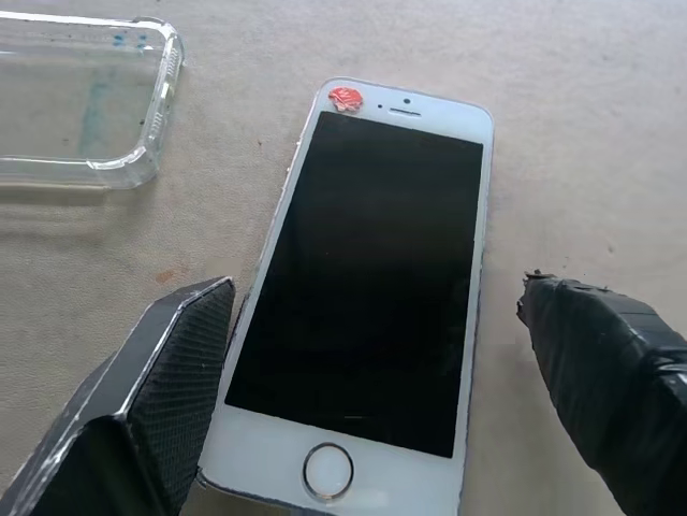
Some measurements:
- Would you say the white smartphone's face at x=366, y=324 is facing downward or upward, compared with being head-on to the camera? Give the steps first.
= Normal (right, down, forward): [0.10, -0.46, -0.88]
Result: Up
